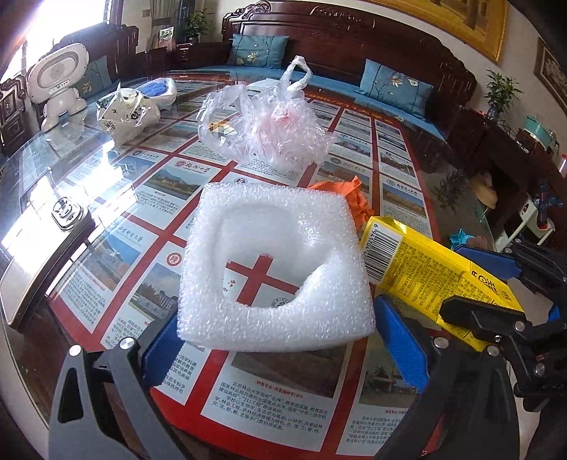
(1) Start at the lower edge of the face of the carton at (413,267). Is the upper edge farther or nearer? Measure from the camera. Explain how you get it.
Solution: Normal (right, down, forward): x=-0.63, y=0.27, z=-0.73
Result: Nearer
